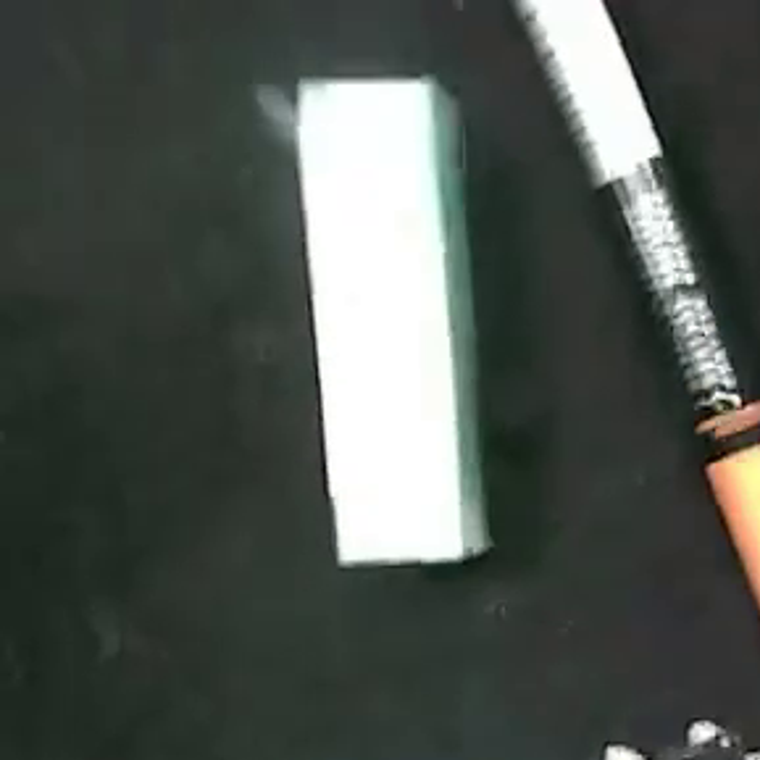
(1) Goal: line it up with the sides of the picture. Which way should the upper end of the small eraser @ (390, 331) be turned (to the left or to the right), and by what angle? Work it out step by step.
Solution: Ends: upper (378, 77); lower (402, 564)
Result: Turn it 3 deg to the right
